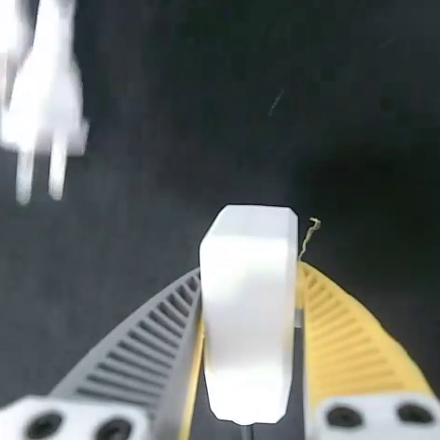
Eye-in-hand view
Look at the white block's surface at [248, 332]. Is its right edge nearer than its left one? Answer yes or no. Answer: Yes
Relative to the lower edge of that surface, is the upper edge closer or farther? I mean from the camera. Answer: Closer
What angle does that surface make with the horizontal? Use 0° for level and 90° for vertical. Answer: 7°
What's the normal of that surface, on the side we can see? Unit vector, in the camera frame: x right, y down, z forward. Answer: [-0.19, 0.35, -0.92]
